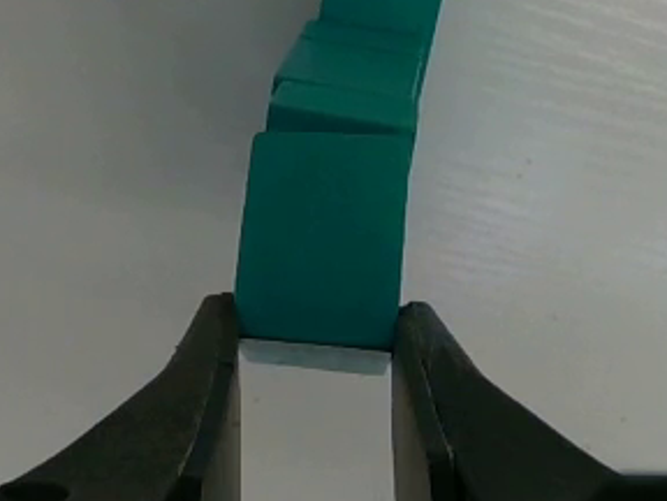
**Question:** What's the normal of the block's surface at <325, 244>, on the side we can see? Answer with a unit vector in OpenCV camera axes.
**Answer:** [-0.02, -0.22, -0.97]

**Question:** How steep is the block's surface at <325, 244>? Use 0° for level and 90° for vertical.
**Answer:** 42 degrees

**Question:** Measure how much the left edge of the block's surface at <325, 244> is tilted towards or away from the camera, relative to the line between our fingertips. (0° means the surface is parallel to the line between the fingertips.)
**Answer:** away from the camera by 1 degree

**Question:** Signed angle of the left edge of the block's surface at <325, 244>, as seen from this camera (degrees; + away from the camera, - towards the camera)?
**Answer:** 2

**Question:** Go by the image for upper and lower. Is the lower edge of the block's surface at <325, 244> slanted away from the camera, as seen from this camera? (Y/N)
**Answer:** N

